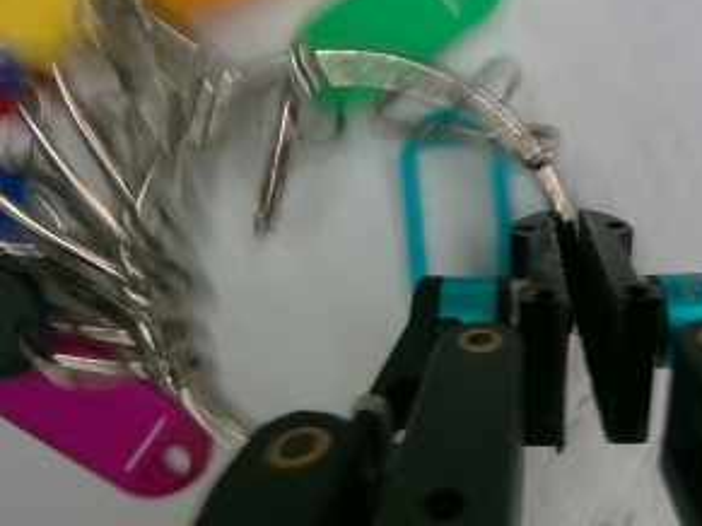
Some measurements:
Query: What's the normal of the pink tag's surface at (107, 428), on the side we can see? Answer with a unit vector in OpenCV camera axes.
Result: [-0.23, 0.20, -0.95]
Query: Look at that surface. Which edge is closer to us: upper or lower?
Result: The upper edge.
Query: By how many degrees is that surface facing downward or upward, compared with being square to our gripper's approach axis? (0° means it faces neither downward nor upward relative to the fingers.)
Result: Upward by 9 degrees.
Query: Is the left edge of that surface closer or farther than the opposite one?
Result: Farther.
